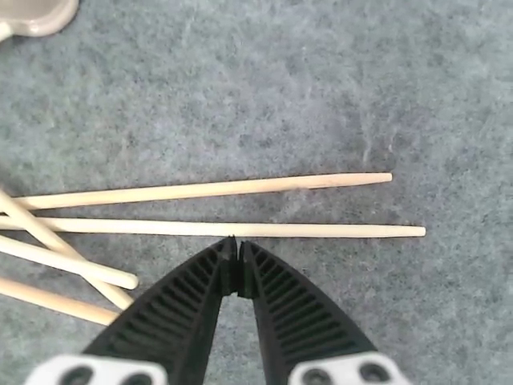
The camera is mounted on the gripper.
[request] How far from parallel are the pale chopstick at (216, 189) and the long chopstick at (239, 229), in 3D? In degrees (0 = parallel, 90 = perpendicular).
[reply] 6 degrees
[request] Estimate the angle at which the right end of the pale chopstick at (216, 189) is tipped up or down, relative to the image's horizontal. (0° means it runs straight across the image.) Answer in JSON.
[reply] {"direction": "up", "degrees": 4}
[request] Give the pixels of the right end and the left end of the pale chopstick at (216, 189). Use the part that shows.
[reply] (391, 175) and (16, 204)
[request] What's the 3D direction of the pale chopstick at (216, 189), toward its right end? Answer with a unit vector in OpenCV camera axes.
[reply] (1.00, -0.08, 0.05)
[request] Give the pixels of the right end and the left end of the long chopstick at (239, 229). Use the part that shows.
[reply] (425, 233) and (38, 225)
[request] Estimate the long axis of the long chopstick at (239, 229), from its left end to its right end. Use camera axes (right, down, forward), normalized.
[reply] (1.00, 0.03, 0.03)
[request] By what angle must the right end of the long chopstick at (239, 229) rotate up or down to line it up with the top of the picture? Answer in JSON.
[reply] {"turn": "up", "degrees": 1}
